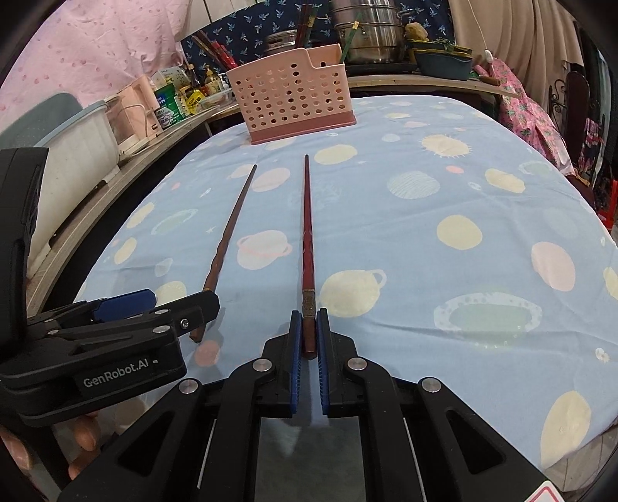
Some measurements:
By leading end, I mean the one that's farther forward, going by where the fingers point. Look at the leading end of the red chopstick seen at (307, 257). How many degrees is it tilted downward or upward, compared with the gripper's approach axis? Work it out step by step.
Ends: upper (306, 155); lower (309, 359)
Axis, lower to upper (right, down, forward): (-0.01, -0.69, 0.72)
Fingers: (0.00, -0.22, 0.98)
Result: Up by 31 degrees.

